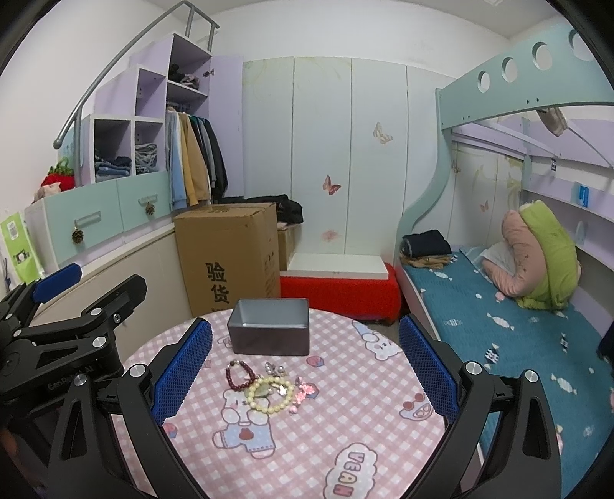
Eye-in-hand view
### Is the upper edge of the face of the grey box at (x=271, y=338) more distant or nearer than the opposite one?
Nearer.

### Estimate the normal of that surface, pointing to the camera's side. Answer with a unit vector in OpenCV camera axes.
[0.01, 0.33, -0.94]

